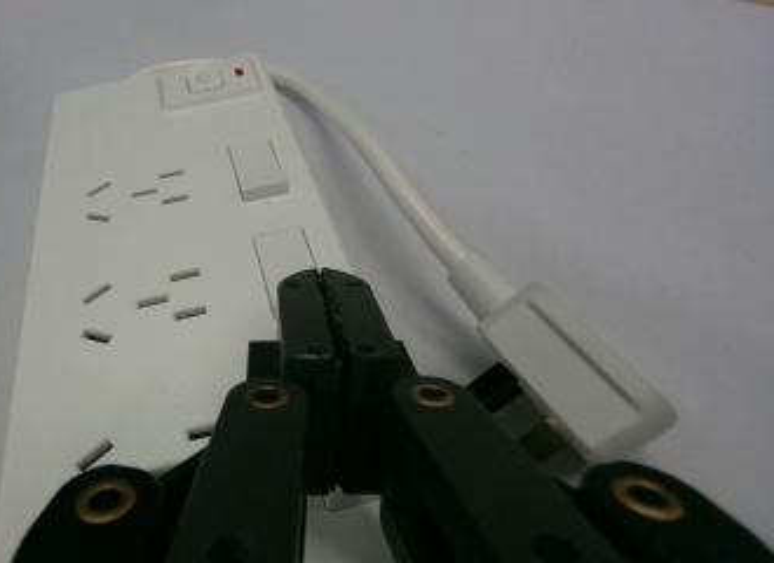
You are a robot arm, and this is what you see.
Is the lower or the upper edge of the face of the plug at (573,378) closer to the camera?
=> Lower
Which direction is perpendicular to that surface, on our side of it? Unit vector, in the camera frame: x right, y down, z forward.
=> (-0.32, -0.35, -0.88)
